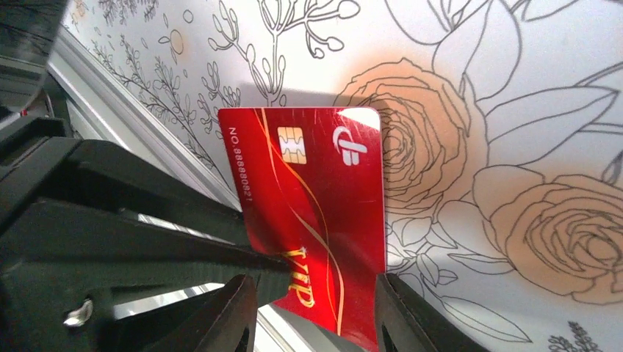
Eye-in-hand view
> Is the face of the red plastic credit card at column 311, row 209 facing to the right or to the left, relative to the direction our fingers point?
Left
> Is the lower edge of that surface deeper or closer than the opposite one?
Deeper
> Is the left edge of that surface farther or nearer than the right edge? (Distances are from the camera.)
Farther
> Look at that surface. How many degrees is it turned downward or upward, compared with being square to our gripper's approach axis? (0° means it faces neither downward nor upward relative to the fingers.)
Down by 1°
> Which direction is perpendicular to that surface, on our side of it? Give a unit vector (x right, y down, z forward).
[-0.52, 0.39, -0.76]
